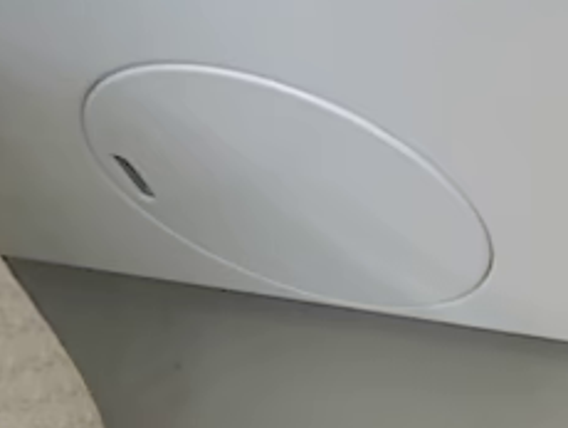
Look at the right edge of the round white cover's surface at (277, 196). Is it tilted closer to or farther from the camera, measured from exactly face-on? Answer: closer to the camera
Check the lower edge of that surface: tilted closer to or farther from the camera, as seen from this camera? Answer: farther from the camera
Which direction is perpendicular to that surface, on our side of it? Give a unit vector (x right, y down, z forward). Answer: x=-0.37, y=0.80, z=-0.48
